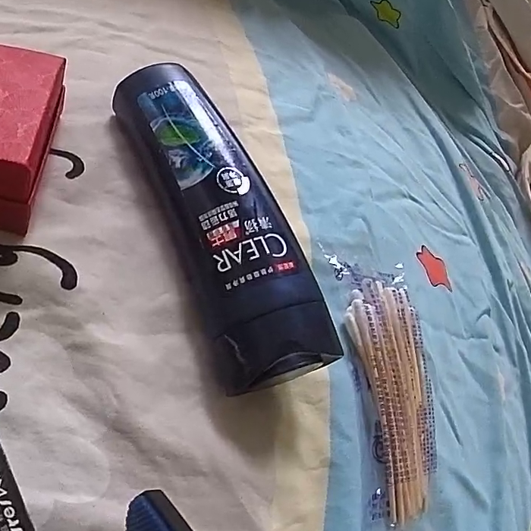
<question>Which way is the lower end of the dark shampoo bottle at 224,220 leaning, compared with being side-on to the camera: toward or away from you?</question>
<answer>Toward.</answer>
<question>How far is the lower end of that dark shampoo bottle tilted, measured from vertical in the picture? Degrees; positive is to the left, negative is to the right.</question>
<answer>-26</answer>
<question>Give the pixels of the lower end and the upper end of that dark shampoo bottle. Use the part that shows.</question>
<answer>286,381 and 137,70</answer>
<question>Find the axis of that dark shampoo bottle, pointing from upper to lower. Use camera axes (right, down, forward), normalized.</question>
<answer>[0.38, 0.86, -0.33]</answer>
